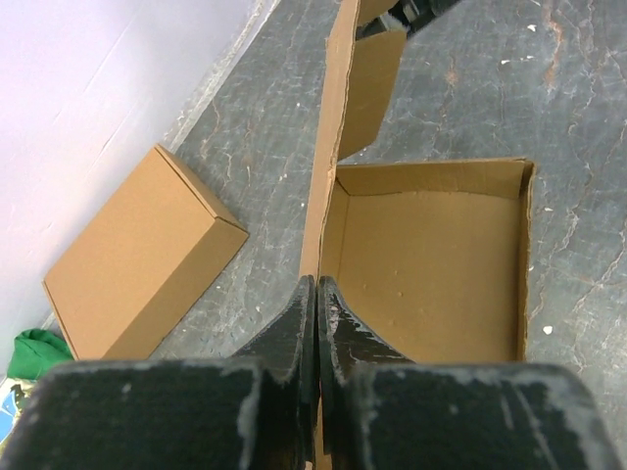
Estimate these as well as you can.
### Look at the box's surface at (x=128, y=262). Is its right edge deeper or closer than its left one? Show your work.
Normal (right, down, forward): (-0.41, -0.28, -0.86)
Result: closer

